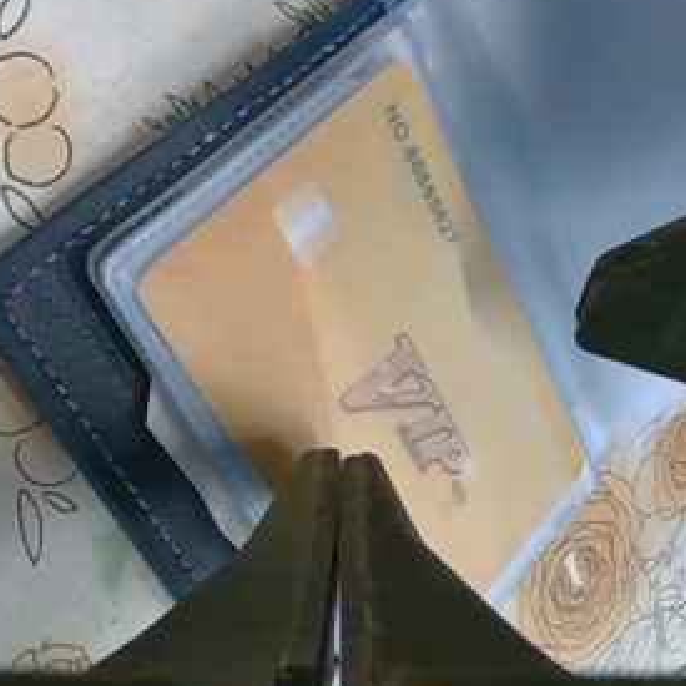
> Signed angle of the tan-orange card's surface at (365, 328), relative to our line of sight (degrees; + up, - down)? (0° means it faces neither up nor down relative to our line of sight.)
-9
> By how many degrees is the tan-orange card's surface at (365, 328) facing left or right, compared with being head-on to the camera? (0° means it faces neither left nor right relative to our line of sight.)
right by 39 degrees
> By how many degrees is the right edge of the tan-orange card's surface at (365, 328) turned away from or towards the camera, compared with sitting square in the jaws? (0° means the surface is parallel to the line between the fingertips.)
away by 38 degrees
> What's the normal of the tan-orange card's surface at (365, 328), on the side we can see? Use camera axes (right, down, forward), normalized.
[0.61, 0.13, -0.78]
